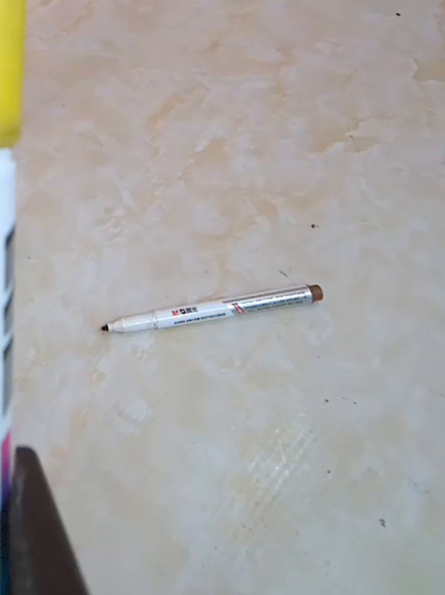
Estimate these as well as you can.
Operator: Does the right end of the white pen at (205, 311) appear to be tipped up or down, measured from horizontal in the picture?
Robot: Up.
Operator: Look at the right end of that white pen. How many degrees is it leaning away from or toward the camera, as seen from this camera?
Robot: Away from the camera by 16 degrees.
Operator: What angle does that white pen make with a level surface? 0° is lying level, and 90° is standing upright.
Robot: 1 degree.
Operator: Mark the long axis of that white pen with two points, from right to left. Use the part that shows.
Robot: (322, 291) and (100, 329)
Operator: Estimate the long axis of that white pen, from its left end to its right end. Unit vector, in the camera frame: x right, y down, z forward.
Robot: [0.93, -0.20, 0.30]
